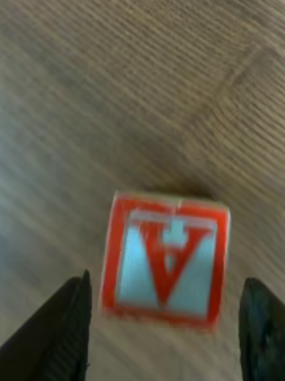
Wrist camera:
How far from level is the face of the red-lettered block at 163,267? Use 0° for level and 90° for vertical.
3 degrees

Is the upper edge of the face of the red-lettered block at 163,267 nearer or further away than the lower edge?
nearer

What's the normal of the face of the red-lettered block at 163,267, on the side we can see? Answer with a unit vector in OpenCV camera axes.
[-0.12, 0.08, -0.99]

